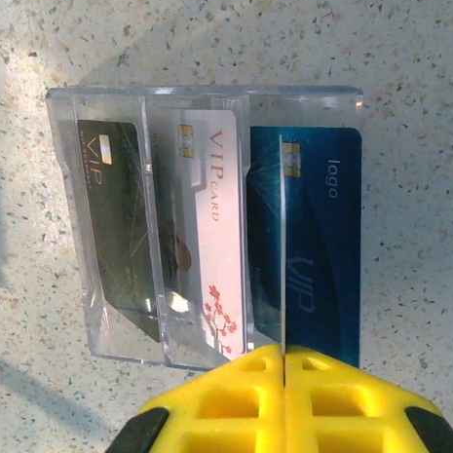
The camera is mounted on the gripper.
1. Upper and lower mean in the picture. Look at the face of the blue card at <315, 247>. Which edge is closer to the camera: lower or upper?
Upper.
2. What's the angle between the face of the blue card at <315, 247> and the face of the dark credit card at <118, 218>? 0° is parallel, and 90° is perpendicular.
15 degrees.
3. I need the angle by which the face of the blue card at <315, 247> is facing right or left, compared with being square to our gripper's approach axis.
Left by 13 degrees.
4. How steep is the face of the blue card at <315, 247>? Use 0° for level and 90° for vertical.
13 degrees.
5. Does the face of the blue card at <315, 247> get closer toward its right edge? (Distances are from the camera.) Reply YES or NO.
YES
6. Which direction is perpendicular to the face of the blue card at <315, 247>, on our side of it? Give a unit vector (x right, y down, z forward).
x=-0.35, y=0.29, z=-0.89
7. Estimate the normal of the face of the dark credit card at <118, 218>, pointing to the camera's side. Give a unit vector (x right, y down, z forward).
x=-0.59, y=0.28, z=-0.76
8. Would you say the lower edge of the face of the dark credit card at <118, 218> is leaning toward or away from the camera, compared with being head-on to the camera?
Away.
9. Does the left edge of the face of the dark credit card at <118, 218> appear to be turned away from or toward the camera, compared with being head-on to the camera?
Away.
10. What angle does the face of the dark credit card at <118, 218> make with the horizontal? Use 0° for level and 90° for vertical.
29 degrees.
